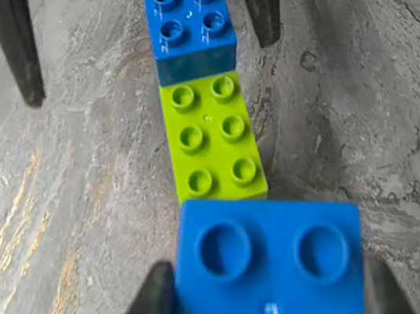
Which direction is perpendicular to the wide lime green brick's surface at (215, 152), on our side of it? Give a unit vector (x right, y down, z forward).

x=0.03, y=-0.36, z=-0.93

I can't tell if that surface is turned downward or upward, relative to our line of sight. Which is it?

upward

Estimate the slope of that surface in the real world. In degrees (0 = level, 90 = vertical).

3°

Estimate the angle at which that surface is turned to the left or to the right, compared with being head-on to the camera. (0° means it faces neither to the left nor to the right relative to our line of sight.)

3° to the right

